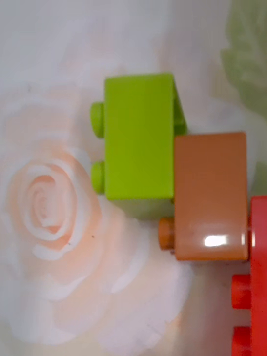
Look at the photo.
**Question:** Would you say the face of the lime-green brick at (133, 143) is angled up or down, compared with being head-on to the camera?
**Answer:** up

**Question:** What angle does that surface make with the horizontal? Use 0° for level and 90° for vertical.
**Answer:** 2°

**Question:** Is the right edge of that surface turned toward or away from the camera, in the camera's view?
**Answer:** toward

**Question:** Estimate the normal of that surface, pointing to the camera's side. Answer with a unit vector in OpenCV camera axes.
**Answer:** [-0.33, -0.27, -0.90]

